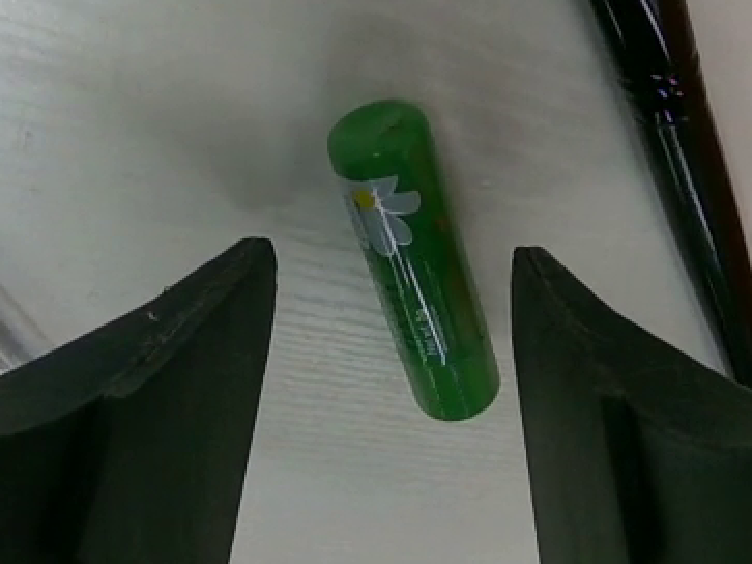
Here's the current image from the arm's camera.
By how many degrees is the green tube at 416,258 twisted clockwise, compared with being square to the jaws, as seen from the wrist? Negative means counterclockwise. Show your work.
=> Ends: upper 373,103; lower 461,420
Axis, lower to upper (right, down, forward): x=-0.24, y=-0.76, z=-0.61
Fingers: x=0.04, y=-0.85, z=0.52
Result: -13
